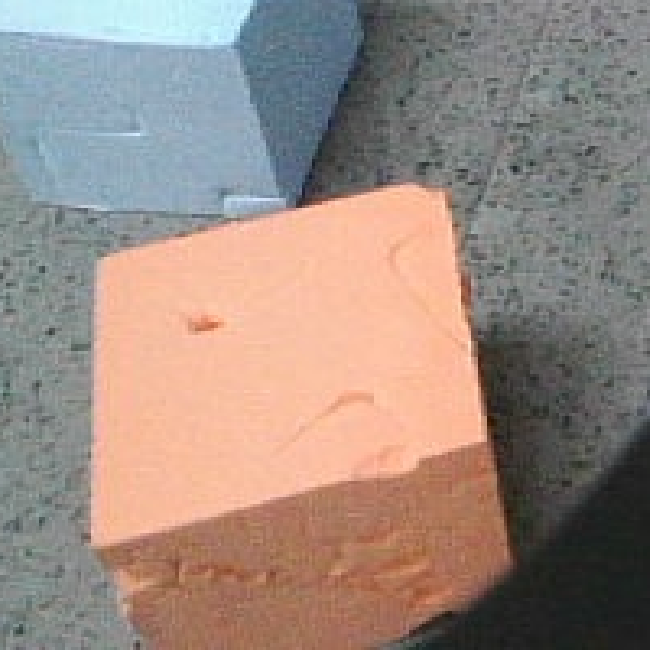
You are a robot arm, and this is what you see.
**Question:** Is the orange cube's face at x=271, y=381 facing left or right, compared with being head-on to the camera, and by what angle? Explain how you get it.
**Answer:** Normal (right, down, forward): x=-0.17, y=-0.57, z=-0.81
Result: 13° left.

